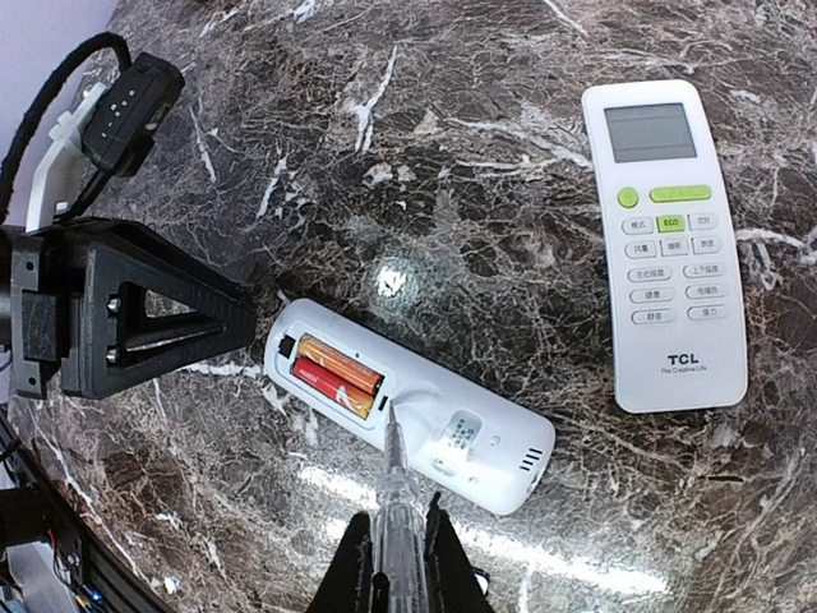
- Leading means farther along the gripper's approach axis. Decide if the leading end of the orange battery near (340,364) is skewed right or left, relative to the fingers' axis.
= Left.
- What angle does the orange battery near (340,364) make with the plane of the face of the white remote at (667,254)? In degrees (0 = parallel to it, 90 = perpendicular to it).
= 0 deg.
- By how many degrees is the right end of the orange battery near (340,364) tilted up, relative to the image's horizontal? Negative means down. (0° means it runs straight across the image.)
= -29
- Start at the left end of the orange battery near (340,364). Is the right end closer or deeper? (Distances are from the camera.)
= Closer.
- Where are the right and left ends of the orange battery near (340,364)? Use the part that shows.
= (380,387) and (300,342)
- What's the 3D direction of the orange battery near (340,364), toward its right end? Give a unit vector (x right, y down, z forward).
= x=0.84, y=0.37, z=-0.39
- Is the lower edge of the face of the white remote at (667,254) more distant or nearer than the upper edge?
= Nearer.
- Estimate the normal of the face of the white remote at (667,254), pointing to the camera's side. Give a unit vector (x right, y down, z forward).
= x=-0.37, y=-0.11, z=-0.92
